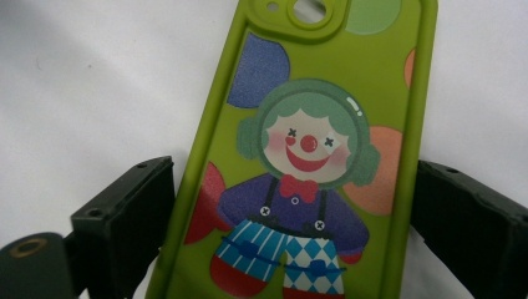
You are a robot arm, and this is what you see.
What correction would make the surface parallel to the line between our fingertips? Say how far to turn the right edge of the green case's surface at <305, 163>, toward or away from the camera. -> Turn it away from the camera by 2°.
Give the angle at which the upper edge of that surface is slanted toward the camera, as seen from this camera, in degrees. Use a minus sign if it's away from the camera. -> -10
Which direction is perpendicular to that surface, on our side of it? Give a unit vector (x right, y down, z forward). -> [-0.03, -0.22, -0.97]
